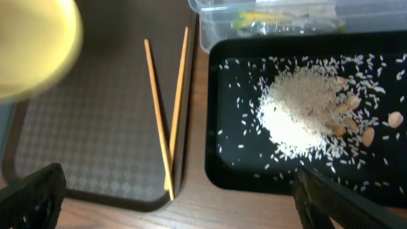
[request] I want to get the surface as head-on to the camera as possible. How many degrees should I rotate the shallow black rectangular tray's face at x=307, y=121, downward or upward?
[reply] turn it down by 10°
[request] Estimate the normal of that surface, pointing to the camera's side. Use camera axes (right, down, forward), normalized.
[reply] (-0.13, -0.19, -0.97)
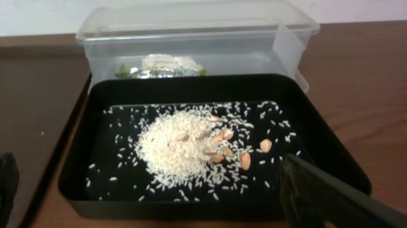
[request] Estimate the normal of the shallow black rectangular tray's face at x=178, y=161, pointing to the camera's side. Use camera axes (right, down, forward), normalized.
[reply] (0.05, -0.75, -0.66)
